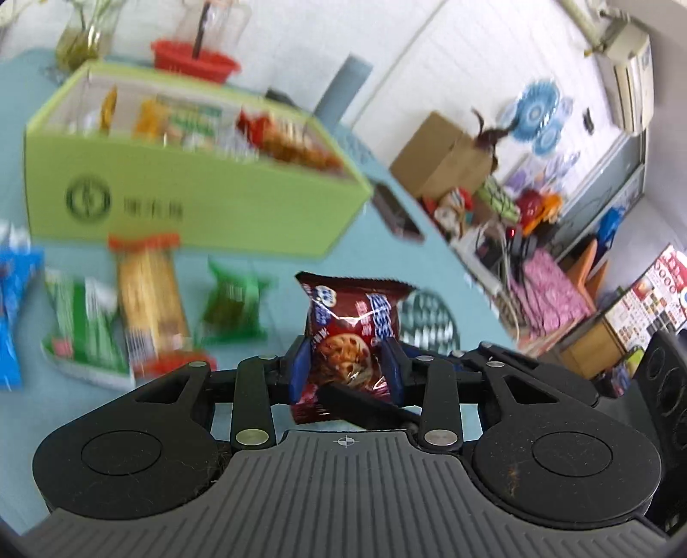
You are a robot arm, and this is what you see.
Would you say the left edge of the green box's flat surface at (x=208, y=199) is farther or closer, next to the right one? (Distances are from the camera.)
closer

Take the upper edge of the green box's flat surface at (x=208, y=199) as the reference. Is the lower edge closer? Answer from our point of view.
no

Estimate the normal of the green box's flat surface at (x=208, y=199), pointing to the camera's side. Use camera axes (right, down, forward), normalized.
(0.40, 0.77, -0.49)

